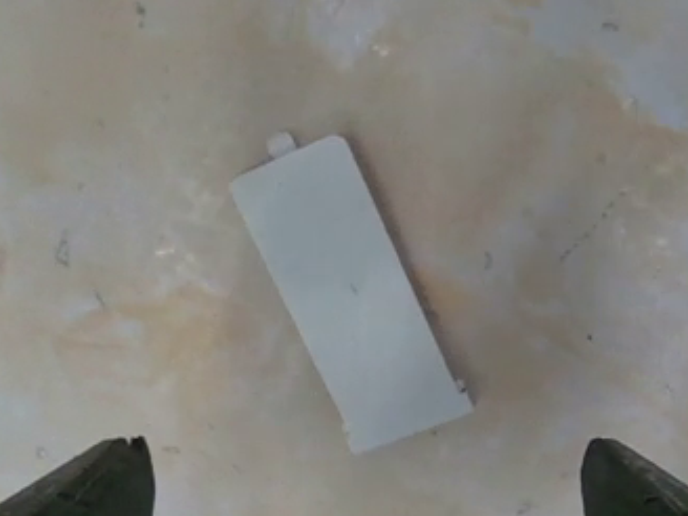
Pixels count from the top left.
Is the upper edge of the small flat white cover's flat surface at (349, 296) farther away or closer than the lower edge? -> Closer.
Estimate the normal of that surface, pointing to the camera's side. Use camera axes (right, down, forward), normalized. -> x=-0.13, y=0.29, z=-0.95
